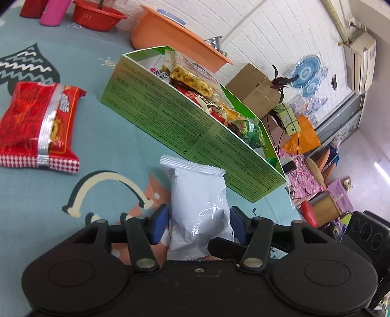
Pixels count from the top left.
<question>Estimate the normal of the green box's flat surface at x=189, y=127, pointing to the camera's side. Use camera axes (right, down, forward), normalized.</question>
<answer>x=-0.12, y=0.61, z=-0.78</answer>
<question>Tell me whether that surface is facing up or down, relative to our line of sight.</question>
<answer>down</answer>
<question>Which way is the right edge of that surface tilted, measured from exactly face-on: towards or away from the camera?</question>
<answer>towards the camera</answer>
